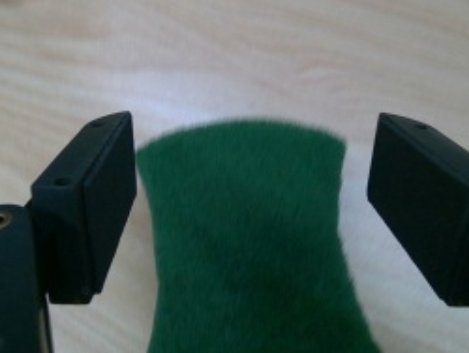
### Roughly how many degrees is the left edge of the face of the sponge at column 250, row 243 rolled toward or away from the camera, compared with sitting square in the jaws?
1° away

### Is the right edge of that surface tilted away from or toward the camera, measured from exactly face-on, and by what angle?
4° away

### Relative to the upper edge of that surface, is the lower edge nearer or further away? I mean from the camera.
nearer

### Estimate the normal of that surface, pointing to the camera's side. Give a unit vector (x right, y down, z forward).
[0.03, -0.35, -0.94]

